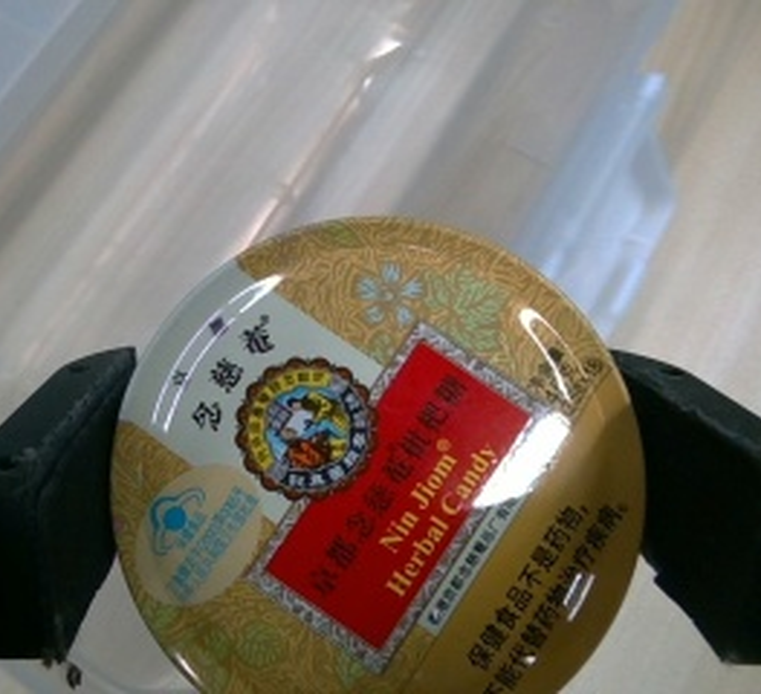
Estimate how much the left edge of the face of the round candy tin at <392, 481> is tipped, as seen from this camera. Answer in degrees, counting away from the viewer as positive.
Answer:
-6
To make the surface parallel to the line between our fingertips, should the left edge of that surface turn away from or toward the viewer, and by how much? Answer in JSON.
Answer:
{"turn": "toward", "degrees": 2}
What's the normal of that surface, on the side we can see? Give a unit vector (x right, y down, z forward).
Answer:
[0.08, -0.06, -0.99]
